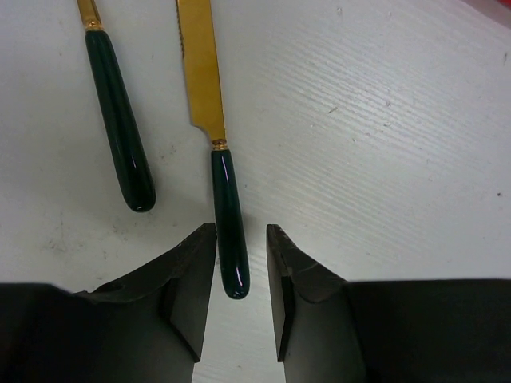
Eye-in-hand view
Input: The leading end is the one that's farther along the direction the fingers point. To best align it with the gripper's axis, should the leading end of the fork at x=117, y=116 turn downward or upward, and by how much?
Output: Turn it down by 51 deg.
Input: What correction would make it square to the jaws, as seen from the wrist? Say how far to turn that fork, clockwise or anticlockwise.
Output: Turn it clockwise by 12 deg.
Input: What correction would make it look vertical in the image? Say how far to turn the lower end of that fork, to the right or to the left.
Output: Turn it left by 15 deg.
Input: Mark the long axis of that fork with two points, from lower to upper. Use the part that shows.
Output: x=143, y=212 and x=86, y=0
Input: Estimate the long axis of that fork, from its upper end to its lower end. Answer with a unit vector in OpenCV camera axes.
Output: [0.18, 0.96, 0.20]
